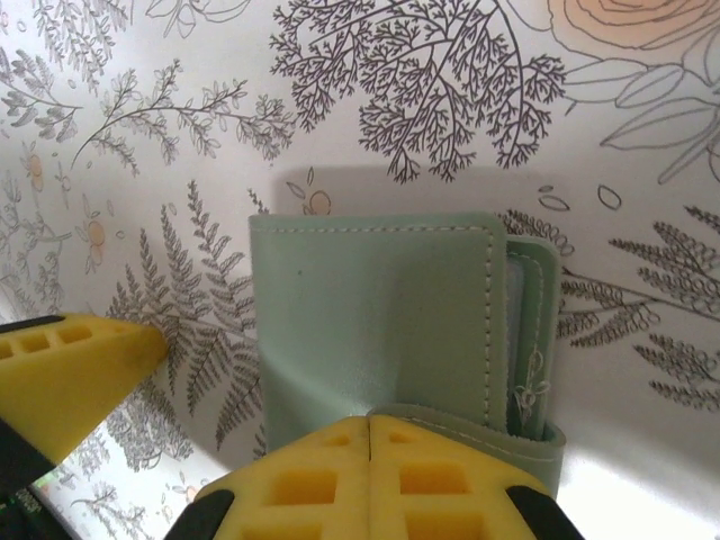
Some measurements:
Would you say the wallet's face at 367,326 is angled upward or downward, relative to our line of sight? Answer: downward
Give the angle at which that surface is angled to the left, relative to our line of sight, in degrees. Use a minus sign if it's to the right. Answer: 35
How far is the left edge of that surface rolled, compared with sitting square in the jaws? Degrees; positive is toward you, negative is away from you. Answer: -34
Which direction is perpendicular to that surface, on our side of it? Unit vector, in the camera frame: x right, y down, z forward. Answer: (-0.57, 0.14, -0.81)
